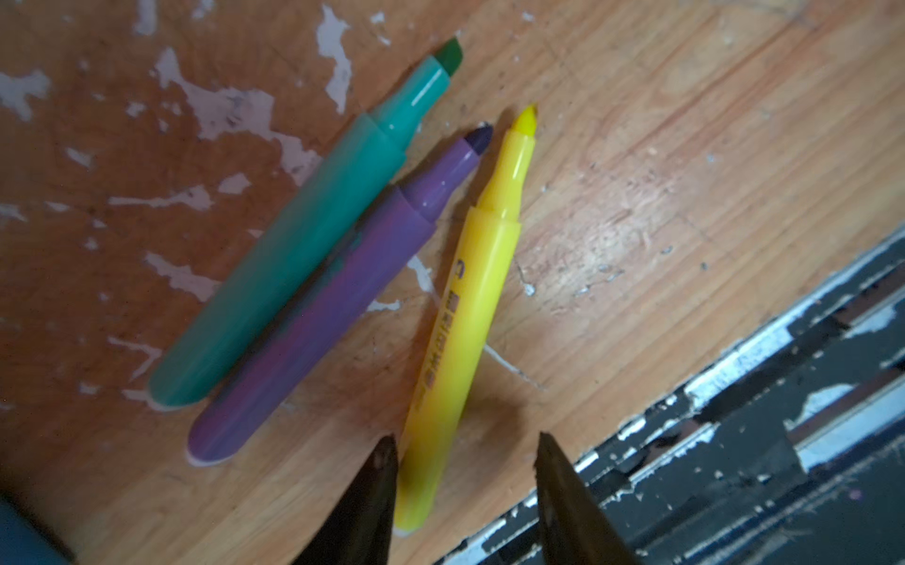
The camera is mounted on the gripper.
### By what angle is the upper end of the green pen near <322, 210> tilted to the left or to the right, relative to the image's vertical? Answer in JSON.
{"direction": "right", "degrees": 39}

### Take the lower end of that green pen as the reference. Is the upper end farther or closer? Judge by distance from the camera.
closer

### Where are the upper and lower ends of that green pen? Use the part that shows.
<459, 44> and <160, 409>

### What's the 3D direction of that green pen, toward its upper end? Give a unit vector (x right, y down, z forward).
(0.69, -0.70, -0.18)

